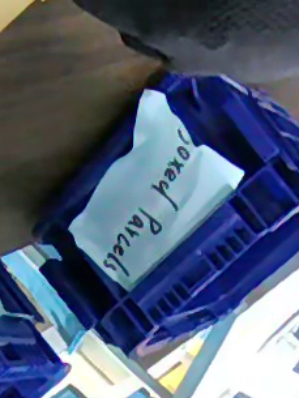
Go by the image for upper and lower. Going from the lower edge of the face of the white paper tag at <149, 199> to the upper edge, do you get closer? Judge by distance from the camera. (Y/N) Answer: Y
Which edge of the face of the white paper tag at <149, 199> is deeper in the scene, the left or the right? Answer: Left.
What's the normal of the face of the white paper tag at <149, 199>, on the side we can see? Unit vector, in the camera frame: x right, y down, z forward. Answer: x=-0.32, y=0.16, z=-0.93
